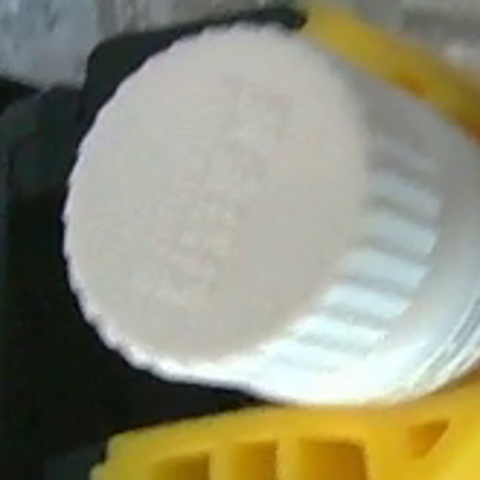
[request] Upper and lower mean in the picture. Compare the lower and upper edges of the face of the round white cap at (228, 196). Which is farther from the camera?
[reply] upper
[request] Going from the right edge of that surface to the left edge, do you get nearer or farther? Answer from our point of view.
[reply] farther
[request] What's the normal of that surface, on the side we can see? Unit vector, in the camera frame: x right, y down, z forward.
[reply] [-0.57, -0.18, -0.81]
